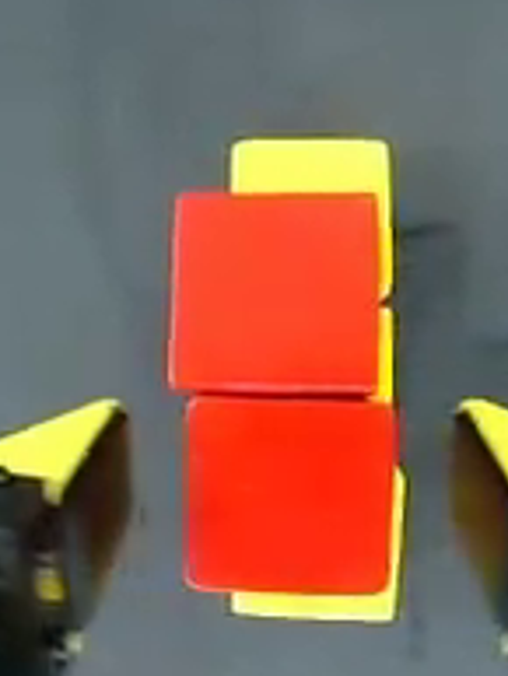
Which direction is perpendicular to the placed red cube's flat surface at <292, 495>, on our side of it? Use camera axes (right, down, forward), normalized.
x=-0.08, y=0.02, z=-1.00

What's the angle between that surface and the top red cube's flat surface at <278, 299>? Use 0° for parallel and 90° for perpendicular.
3°

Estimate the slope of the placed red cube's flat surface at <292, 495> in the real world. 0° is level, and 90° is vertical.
3°

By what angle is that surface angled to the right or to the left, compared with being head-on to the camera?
to the left by 2°

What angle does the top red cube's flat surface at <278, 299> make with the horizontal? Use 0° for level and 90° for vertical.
1°

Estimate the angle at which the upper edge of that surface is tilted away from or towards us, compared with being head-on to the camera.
away from us by 5°

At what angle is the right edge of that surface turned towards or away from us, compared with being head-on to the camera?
towards us by 2°

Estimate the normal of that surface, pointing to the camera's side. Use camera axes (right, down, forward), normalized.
x=-0.07, y=-0.03, z=-1.00

